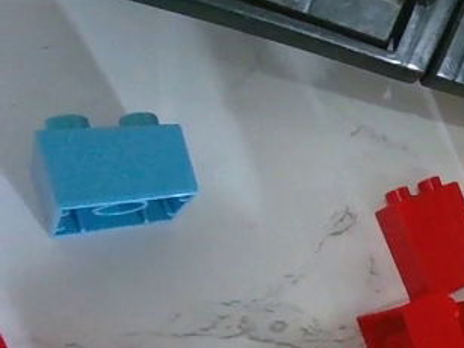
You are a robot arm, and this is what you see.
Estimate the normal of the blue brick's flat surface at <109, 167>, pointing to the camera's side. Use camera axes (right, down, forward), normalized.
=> x=0.28, y=-0.31, z=-0.91
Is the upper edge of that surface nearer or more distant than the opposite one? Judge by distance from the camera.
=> More distant.
